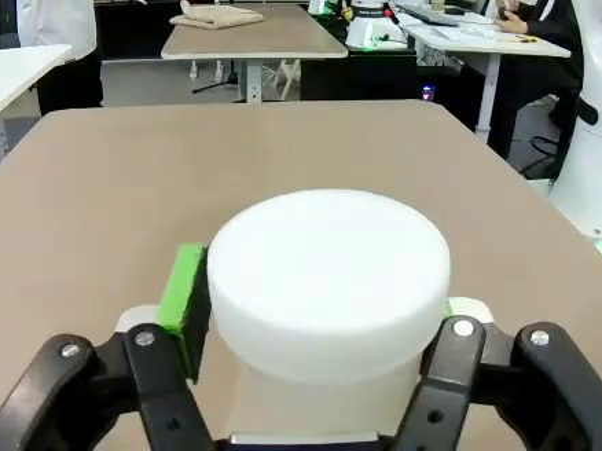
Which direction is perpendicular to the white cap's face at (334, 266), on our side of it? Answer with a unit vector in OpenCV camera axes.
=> (-0.04, -0.83, -0.56)
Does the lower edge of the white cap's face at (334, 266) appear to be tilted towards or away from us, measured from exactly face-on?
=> Towards
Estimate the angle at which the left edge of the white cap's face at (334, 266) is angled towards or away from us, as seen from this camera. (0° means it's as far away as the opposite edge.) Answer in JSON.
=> {"direction": "none", "degrees": 0}
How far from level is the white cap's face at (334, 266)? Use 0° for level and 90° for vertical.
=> 2 degrees
